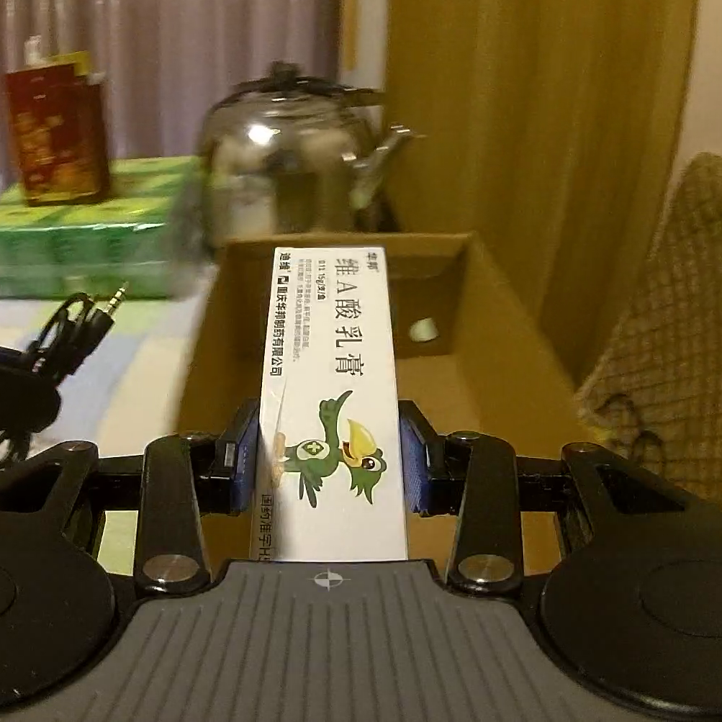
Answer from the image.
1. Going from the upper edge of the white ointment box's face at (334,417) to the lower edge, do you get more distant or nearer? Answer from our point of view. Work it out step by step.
Normal (right, down, forward): [0.05, -0.56, -0.83]
Result: Nearer
